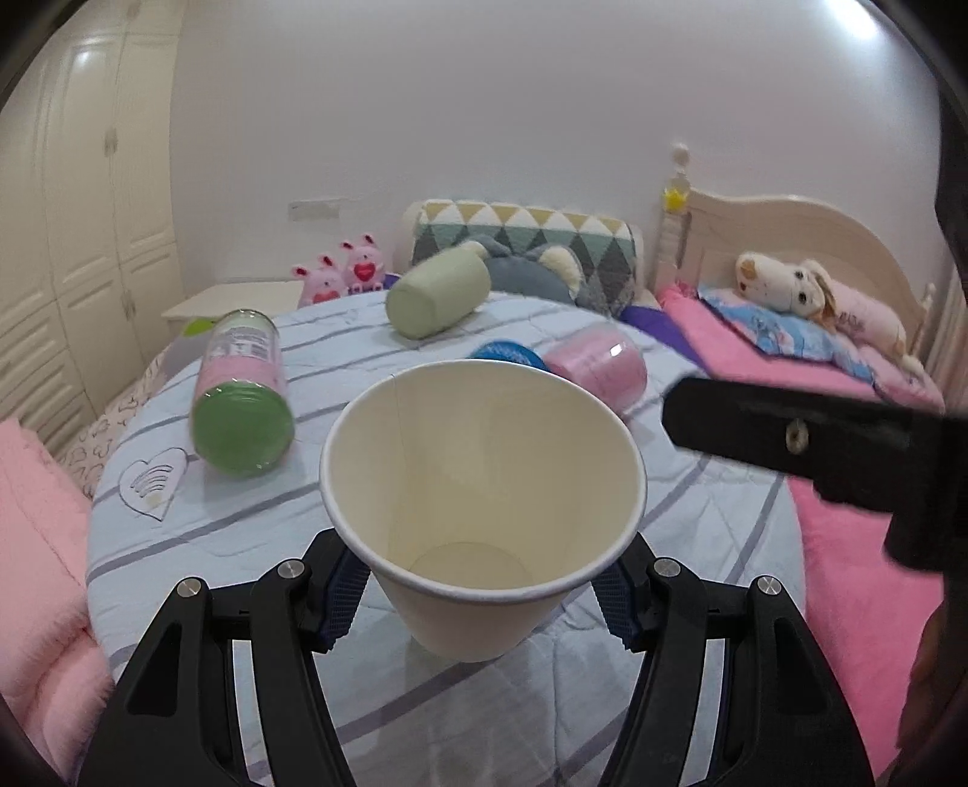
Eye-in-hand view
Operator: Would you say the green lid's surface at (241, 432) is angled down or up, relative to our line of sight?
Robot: Down.
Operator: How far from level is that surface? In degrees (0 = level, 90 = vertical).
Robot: 87°.
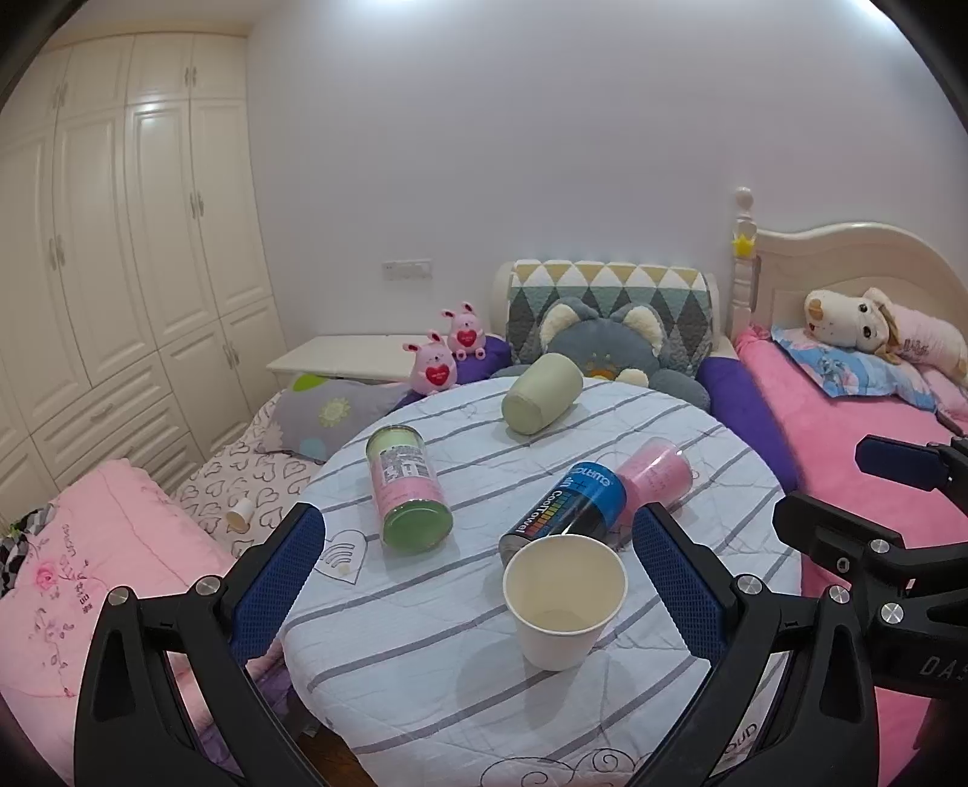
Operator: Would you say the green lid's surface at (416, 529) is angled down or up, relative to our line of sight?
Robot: Down.
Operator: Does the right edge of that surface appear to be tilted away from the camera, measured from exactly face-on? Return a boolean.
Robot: True
